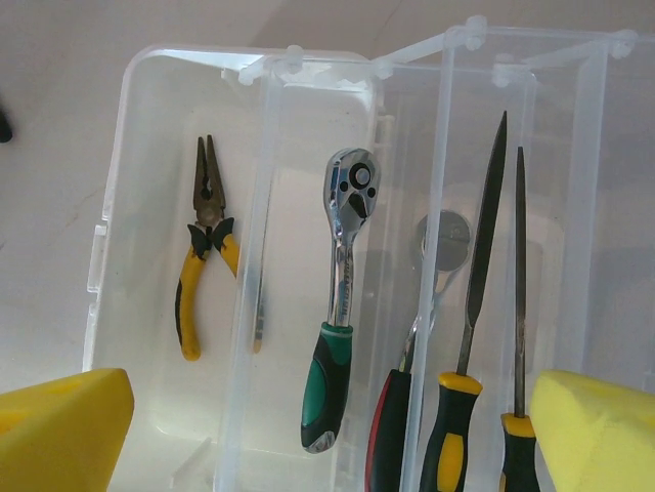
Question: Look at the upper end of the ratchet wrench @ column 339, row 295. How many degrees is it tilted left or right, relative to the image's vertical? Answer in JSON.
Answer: {"direction": "right", "degrees": 6}

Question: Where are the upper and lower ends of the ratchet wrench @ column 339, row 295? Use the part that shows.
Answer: column 354, row 148 and column 321, row 454

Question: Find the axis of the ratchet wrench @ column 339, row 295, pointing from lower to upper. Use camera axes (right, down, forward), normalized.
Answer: x=0.11, y=-0.99, z=0.07

